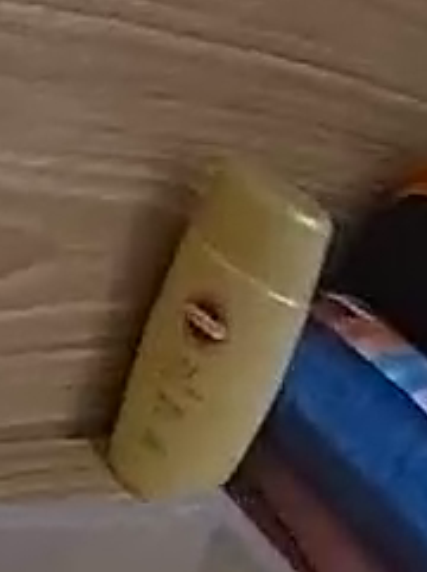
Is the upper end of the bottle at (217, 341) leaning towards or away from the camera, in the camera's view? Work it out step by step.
Ends: upper (274, 176); lower (152, 503)
Axis, lower to upper (right, down, forward): x=0.36, y=-0.88, z=-0.29
Result: Towards.

